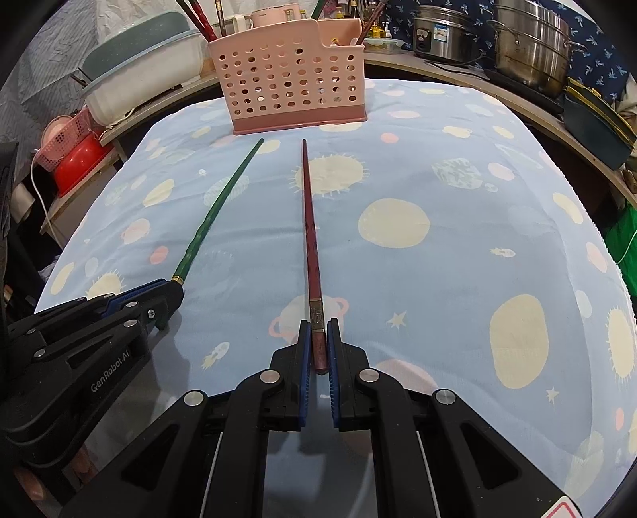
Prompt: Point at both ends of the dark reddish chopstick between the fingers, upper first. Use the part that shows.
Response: (303,139) and (322,374)

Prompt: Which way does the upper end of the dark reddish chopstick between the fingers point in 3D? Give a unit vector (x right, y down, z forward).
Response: (-0.08, -0.77, 0.63)

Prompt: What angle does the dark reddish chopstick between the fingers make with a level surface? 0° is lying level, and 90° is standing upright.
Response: 1 degree.

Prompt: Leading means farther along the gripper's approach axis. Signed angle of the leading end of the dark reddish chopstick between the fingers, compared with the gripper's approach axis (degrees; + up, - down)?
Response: 38

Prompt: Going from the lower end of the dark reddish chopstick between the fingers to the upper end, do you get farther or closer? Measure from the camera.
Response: Farther.

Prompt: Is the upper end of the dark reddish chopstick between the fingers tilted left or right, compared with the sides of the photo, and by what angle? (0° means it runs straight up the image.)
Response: Left by 5 degrees.

